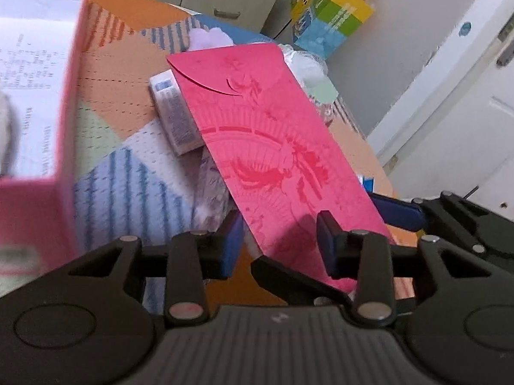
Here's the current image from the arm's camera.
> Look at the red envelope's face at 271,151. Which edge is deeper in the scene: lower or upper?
upper
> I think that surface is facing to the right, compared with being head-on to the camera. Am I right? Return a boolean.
true
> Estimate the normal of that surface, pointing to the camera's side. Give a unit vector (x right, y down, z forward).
(0.34, -0.32, -0.89)
